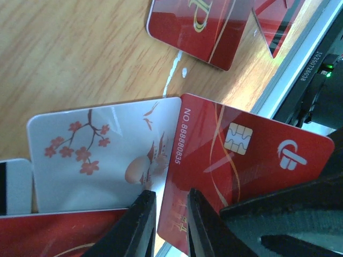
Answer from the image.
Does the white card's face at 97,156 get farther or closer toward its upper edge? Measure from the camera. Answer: Closer.
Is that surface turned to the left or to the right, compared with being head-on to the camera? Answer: Right.
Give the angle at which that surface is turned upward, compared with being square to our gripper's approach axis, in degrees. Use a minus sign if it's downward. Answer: -7
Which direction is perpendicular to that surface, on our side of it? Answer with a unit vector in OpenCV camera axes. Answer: [0.70, 0.39, -0.60]
